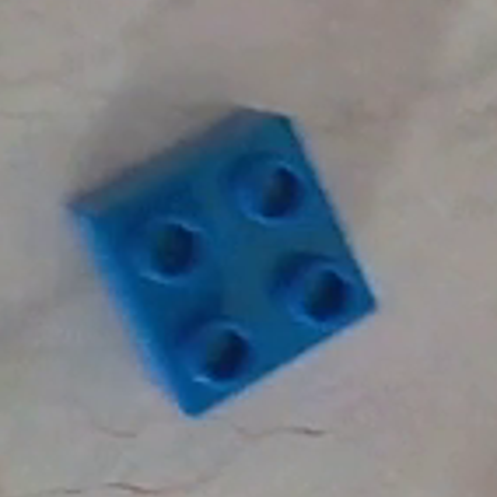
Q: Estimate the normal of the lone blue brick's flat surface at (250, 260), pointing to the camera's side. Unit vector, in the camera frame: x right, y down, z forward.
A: x=0.28, y=0.10, z=-0.95
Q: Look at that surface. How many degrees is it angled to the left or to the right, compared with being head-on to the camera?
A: 17 deg to the right
